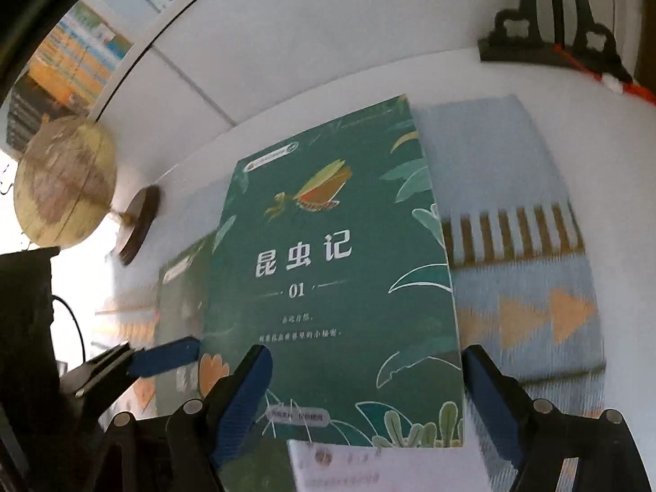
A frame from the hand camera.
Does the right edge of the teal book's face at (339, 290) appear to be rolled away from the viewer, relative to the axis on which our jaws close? No.
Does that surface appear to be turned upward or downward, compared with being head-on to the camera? Up.
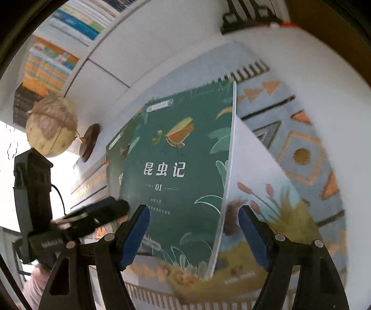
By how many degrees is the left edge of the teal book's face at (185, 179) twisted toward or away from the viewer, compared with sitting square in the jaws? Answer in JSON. {"direction": "away", "degrees": 31}
